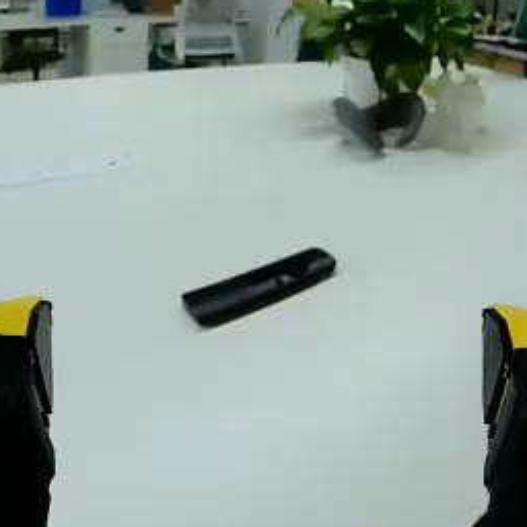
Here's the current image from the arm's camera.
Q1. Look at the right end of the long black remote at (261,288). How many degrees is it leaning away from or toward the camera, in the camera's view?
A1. 27° away from the camera

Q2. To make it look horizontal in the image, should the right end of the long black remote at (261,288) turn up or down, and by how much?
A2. Turn it 21° down

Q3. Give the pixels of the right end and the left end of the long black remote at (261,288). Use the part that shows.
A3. (333,257) and (187,314)

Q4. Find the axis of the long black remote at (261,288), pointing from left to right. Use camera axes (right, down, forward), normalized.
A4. [0.83, -0.31, 0.46]

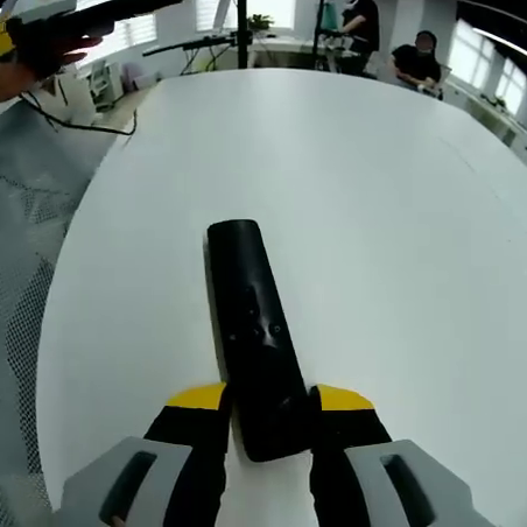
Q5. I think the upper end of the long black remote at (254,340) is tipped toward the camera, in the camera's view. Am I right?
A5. No

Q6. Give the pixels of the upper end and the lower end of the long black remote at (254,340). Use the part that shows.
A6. (228,221) and (284,457)

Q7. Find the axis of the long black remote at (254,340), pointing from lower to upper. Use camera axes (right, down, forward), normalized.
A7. [-0.23, -0.81, 0.55]

